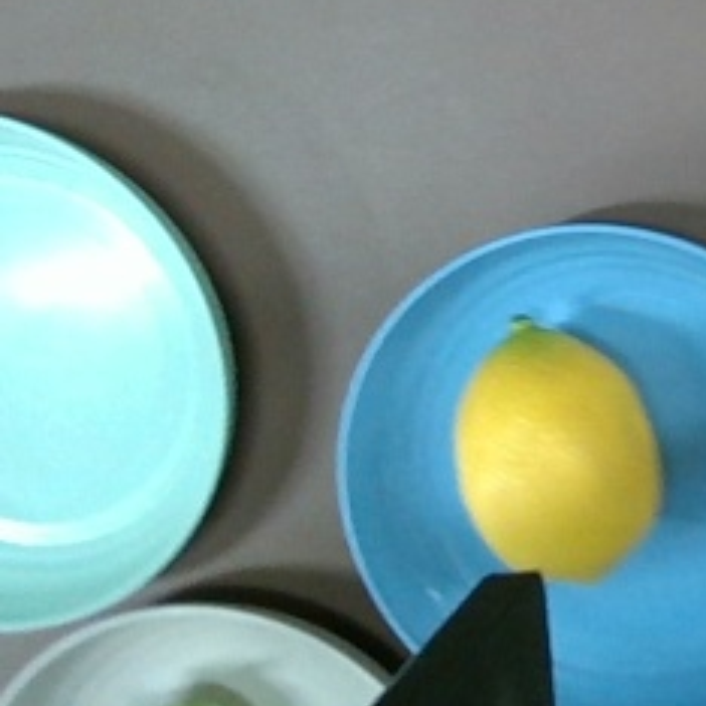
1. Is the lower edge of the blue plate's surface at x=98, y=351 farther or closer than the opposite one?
Farther
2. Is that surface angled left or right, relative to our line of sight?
Left
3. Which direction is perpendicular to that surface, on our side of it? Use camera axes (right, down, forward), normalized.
x=-0.53, y=0.25, z=-0.81
